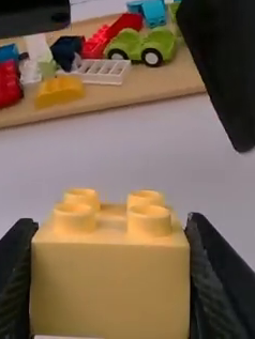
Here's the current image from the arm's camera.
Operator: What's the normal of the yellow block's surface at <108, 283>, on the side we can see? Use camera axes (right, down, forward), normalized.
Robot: (0.01, 0.19, -0.98)
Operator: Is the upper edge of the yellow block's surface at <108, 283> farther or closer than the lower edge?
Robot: closer
